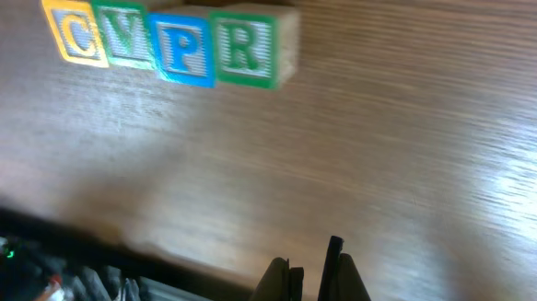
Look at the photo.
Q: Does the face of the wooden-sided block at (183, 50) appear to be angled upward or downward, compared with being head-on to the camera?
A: Down
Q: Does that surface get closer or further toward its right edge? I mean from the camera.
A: Closer
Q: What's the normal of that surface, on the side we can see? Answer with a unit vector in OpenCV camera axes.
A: (-0.35, 0.52, -0.78)
